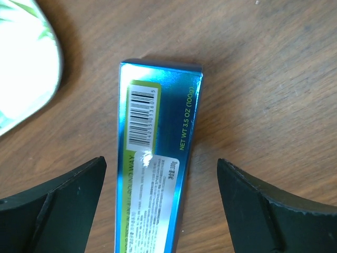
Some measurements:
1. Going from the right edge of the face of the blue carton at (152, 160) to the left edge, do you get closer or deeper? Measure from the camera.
Deeper.
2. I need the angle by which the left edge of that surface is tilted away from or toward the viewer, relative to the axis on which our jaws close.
Away by 8 degrees.
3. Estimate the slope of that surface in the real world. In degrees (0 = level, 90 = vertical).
2 degrees.
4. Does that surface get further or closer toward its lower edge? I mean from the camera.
Further.
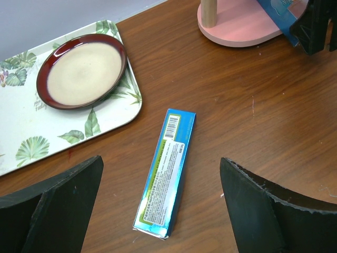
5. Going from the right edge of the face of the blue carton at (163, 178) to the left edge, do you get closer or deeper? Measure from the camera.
Deeper.
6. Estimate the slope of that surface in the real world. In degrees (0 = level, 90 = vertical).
1 degree.
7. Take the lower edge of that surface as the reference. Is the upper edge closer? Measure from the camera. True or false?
False.
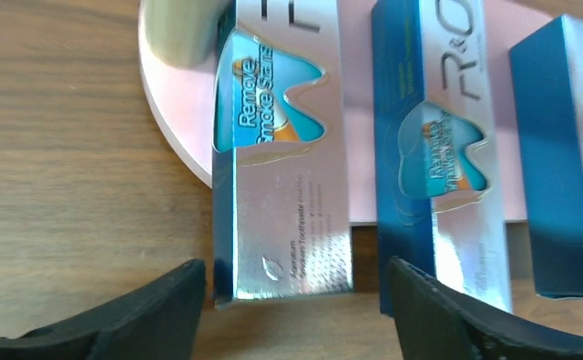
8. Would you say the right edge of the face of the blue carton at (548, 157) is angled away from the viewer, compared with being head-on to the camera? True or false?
False.
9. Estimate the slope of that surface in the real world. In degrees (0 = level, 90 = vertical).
87 degrees.
